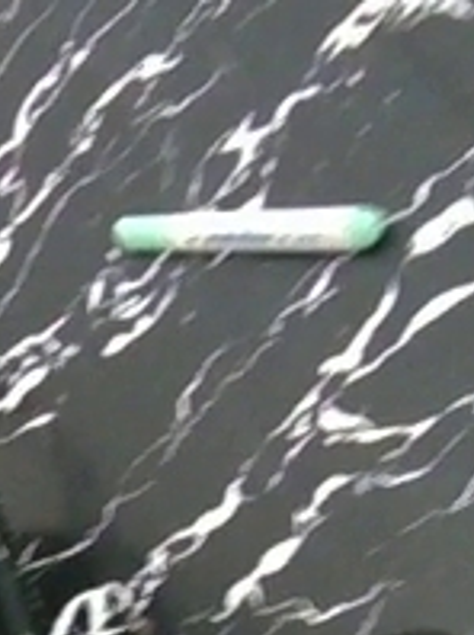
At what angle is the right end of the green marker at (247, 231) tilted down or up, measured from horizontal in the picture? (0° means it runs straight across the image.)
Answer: 1° up.
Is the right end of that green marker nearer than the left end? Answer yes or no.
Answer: Yes.
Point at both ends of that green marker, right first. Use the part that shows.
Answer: (387, 230) and (113, 232)
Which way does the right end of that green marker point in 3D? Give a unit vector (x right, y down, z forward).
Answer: x=0.69, y=0.07, z=-0.72
